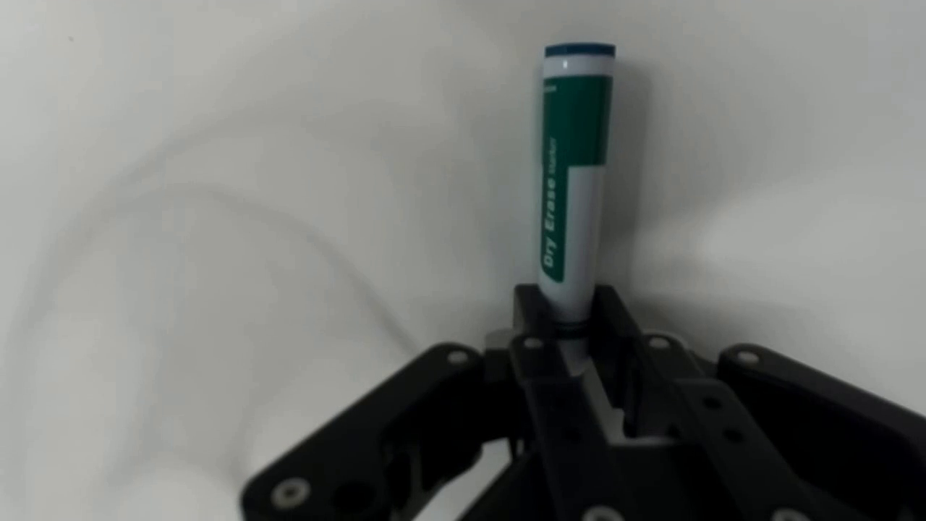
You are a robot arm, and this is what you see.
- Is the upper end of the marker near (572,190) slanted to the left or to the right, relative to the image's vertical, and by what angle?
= Right by 3 deg
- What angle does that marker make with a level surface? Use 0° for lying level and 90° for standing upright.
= 3 deg
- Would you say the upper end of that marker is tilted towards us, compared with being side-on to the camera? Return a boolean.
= True
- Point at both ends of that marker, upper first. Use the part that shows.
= (579,43) and (565,328)
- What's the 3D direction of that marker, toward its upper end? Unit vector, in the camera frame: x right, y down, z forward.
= [-0.02, -0.95, -0.30]
